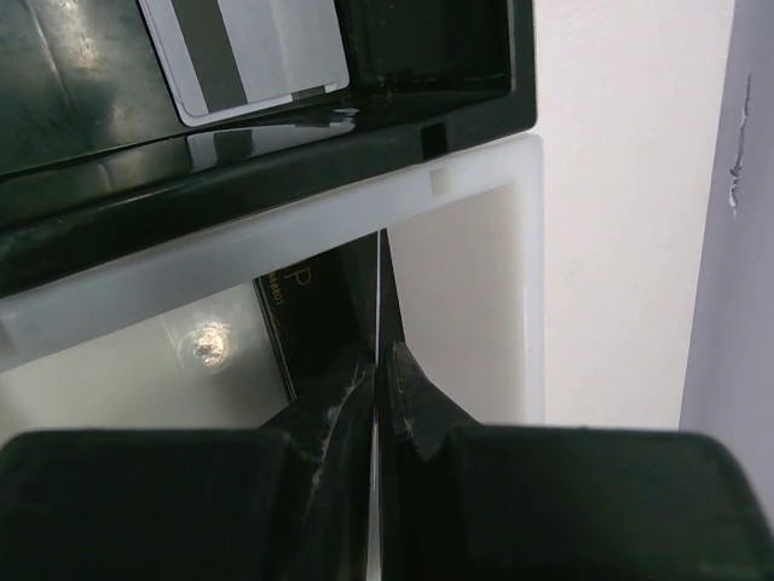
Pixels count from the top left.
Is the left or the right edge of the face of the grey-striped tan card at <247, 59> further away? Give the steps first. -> Normal (right, down, forward): [0.56, 0.31, -0.77]
Result: the right edge
